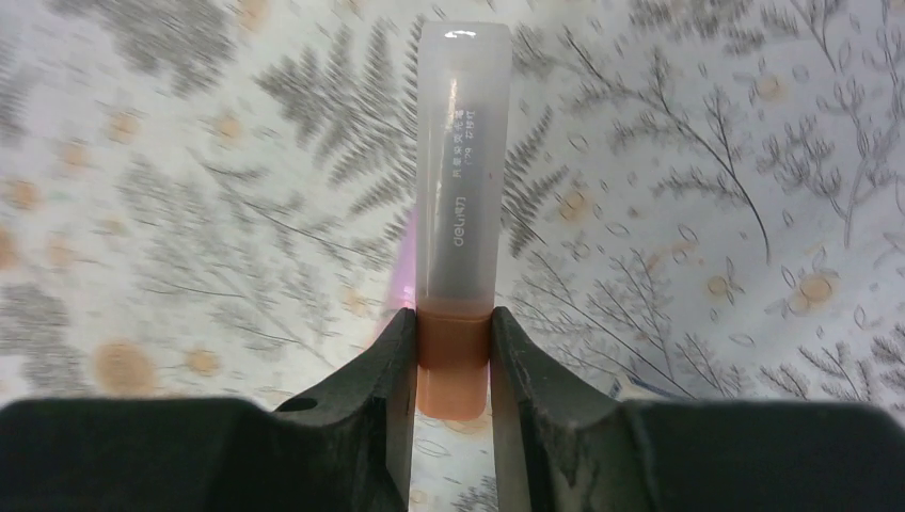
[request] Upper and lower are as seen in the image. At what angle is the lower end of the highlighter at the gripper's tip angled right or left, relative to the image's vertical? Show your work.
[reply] Ends: lower (454, 419); upper (463, 22)
Result: 1° left
